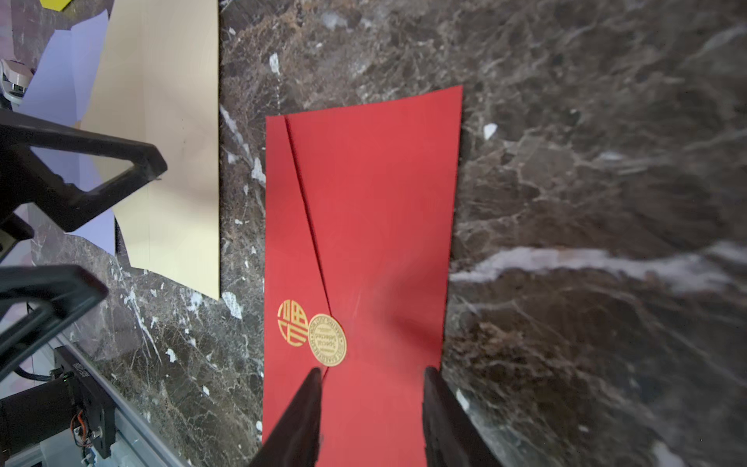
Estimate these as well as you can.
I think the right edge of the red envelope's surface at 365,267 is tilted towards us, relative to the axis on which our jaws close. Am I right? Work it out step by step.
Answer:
Normal (right, down, forward): x=-0.47, y=0.07, z=-0.88
Line between the fingertips: x=1.00, y=0.01, z=0.01
Result: yes
